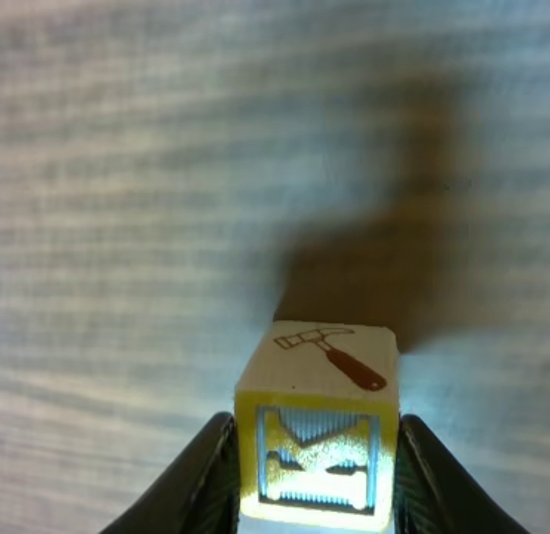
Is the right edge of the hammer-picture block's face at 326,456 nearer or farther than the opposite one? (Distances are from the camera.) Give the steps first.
Normal (right, down, forward): x=-0.23, y=0.20, z=-0.95
Result: nearer

